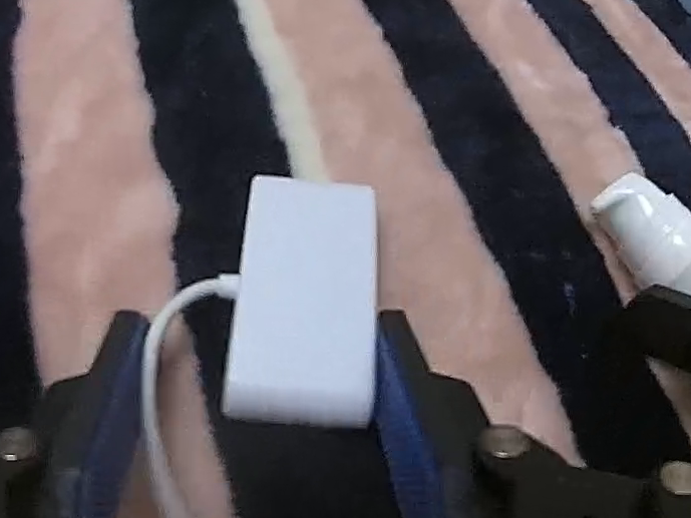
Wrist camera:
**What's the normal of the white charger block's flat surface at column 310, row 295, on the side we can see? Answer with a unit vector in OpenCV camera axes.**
[0.15, -0.46, -0.88]

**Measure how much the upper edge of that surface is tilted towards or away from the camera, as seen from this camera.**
24 deg away

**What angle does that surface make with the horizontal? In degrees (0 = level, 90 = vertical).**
4 deg

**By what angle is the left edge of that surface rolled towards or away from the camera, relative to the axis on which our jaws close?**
1 deg towards

